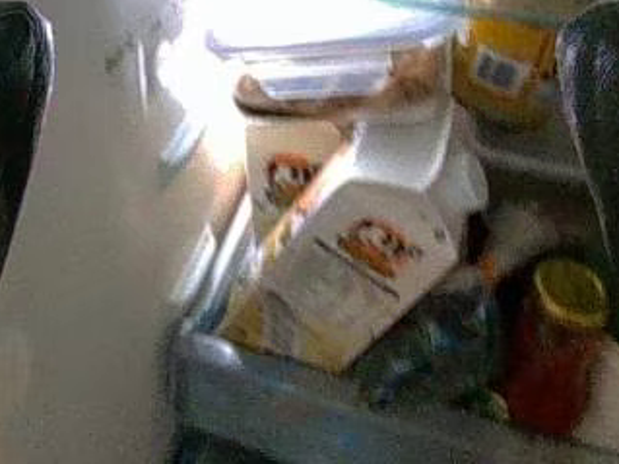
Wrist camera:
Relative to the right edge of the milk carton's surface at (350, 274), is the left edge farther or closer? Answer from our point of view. farther
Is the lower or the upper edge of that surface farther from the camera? lower
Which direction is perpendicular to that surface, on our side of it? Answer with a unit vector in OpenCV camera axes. (-0.31, 0.64, -0.70)
